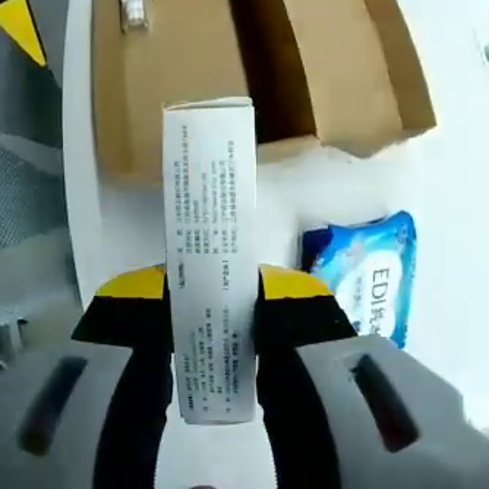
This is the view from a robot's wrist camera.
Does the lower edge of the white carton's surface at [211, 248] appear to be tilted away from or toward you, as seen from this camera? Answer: away from me
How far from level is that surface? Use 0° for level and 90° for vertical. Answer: 6°
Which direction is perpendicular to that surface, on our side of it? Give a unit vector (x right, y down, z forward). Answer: x=0.01, y=0.21, z=-0.98
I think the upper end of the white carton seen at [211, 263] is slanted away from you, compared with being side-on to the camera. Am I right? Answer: no
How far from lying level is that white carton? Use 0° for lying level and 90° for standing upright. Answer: 3°
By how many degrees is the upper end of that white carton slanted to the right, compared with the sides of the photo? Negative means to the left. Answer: -2
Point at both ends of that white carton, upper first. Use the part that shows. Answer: [205, 99] and [219, 423]
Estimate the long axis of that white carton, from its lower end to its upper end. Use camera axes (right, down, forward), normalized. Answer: x=-0.04, y=-0.98, z=-0.21
